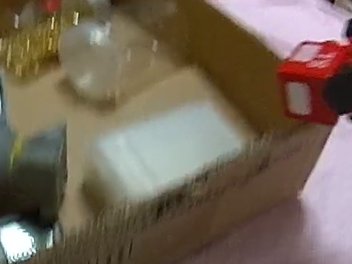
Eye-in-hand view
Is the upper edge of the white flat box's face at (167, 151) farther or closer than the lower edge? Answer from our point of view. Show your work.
Normal (right, down, forward): (0.22, -0.70, -0.68)
Result: farther
